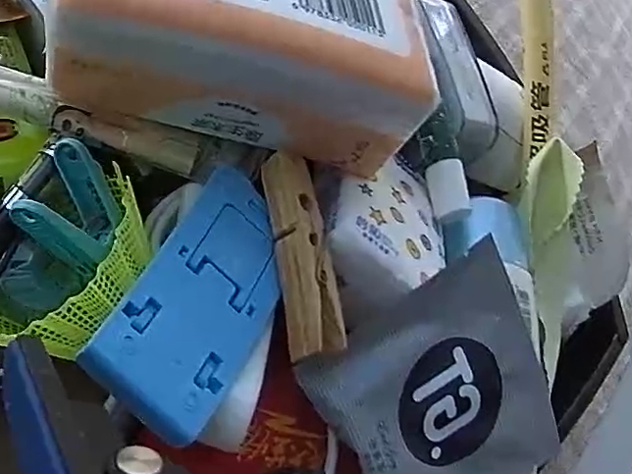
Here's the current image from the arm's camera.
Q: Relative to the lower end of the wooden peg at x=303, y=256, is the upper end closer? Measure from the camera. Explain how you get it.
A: Ends: upper x=281, y=152; lower x=317, y=360
Axis, lower to upper (right, down, forward): x=-0.21, y=-0.93, z=0.31
Result: no
